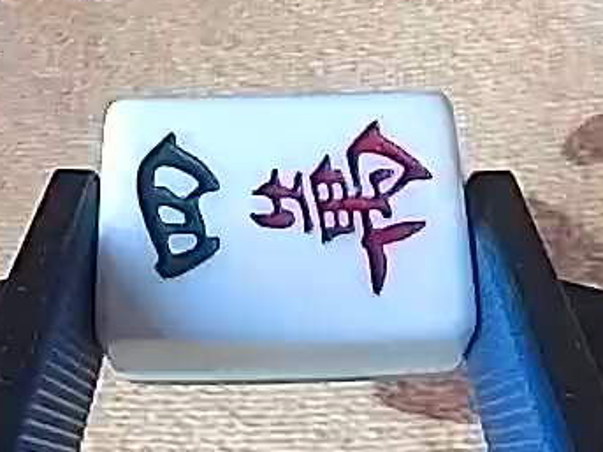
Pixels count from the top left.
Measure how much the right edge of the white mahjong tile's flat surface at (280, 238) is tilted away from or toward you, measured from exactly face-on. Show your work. Normal (right, down, forward): (0.00, -0.34, -0.94)
Result: toward by 1°
